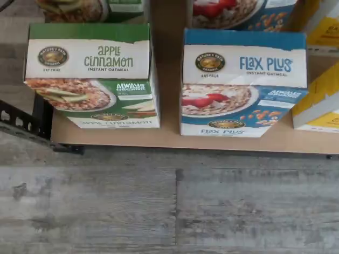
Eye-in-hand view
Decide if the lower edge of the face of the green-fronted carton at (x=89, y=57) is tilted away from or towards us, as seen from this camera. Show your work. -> Normal (right, down, forward): (-0.02, -0.24, -0.97)
Result: Towards
